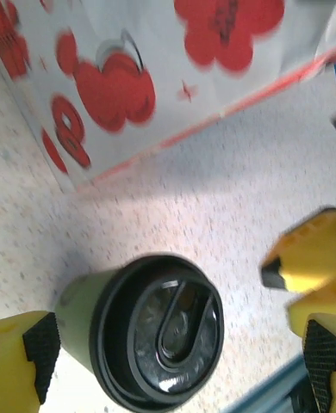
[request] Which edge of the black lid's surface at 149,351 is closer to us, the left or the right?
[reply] left
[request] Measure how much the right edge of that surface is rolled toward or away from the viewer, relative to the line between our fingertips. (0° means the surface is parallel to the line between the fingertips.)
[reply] away by 39 degrees
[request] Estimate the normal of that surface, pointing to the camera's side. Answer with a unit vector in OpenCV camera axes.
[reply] (0.61, -0.15, -0.78)
